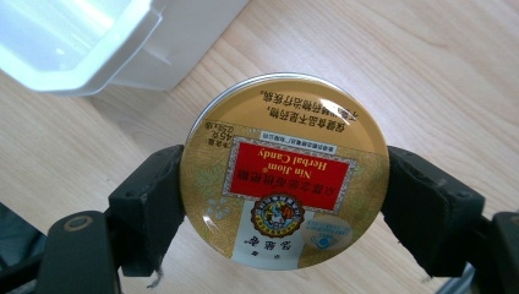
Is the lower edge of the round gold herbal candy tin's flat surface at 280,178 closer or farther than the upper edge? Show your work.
Normal (right, down, forward): (0.02, 0.30, -0.95)
Result: Farther
